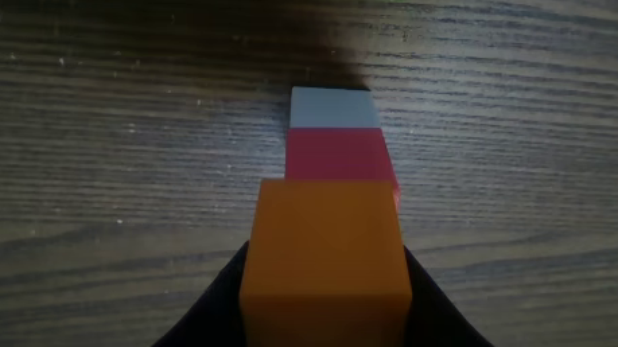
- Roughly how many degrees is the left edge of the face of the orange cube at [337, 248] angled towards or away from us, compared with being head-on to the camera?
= towards us by 3 degrees
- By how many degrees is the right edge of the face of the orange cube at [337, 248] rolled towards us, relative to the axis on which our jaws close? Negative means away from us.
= -3
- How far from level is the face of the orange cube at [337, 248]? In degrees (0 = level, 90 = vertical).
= 75 degrees
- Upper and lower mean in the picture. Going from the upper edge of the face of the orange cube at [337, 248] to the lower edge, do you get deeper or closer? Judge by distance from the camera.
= closer
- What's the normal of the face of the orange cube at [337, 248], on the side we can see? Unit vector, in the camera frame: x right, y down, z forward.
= [-0.01, -0.62, -0.78]
